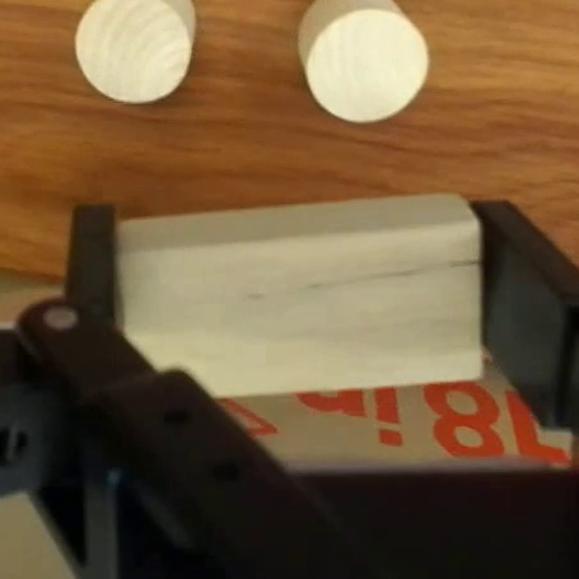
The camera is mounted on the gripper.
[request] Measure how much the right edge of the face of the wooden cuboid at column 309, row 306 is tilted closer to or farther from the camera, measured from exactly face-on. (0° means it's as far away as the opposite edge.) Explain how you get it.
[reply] Normal (right, down, forward): [0.14, 0.41, -0.90]
Result: 10° farther
